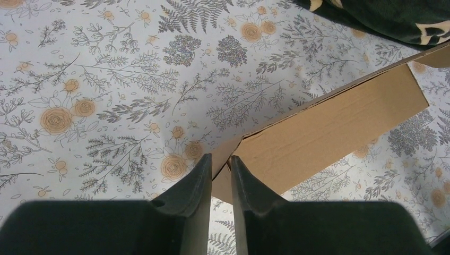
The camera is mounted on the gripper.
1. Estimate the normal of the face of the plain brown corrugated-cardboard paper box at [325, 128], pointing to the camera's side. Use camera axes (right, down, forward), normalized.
x=0.28, y=-0.11, z=-0.95
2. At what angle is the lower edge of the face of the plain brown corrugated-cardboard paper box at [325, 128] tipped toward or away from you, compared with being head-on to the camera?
Toward me by 8°.
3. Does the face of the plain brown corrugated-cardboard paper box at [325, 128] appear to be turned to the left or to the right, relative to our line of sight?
To the right.
